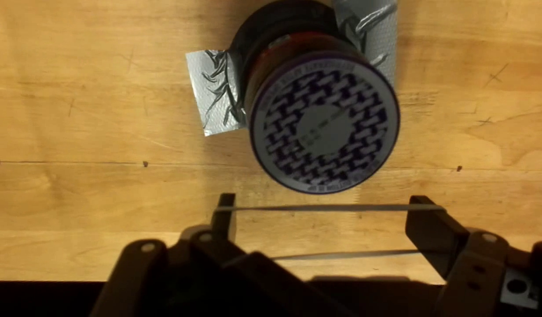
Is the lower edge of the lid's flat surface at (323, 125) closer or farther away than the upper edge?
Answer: farther away
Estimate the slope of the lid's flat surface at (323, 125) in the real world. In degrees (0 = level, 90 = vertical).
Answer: 6 degrees
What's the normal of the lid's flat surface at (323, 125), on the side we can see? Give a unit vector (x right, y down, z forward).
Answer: [0.04, 0.52, -0.86]
